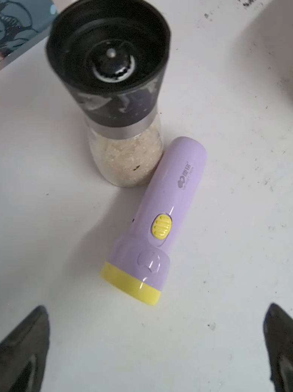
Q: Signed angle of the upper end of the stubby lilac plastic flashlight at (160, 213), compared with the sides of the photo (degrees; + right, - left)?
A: 23
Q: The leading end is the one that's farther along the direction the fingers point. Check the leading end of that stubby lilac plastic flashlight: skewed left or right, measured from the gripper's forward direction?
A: Right
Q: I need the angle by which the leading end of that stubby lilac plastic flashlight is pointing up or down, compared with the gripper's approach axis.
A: 39 degrees up
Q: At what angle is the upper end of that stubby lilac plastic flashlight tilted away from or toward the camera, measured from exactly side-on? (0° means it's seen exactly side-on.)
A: 16 degrees away from the camera
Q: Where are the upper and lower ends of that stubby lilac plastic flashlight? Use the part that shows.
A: (191, 138) and (126, 293)
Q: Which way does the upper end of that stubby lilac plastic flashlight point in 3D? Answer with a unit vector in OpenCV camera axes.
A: (0.42, -0.86, 0.29)
